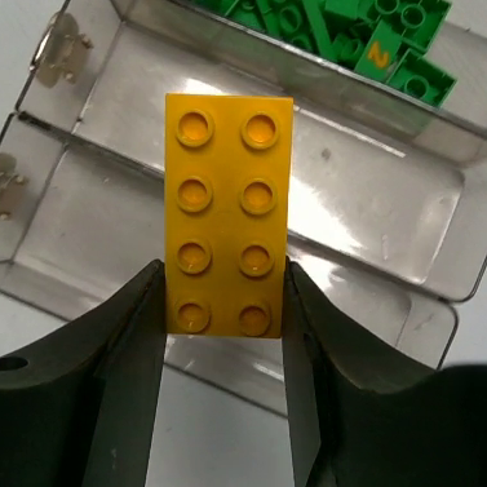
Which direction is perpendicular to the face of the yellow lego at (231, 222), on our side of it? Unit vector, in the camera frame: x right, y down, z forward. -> [0.00, 0.25, -0.97]
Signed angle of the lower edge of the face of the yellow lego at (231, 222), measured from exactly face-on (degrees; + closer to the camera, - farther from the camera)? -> -12
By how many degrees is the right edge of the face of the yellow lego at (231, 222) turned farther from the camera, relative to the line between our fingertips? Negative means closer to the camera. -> 0
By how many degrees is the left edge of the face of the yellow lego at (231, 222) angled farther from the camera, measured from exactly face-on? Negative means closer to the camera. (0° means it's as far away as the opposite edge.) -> 1
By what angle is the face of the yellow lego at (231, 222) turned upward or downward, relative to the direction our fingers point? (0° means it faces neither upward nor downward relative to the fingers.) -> up by 39 degrees
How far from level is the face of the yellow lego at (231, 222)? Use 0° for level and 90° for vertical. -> 14 degrees
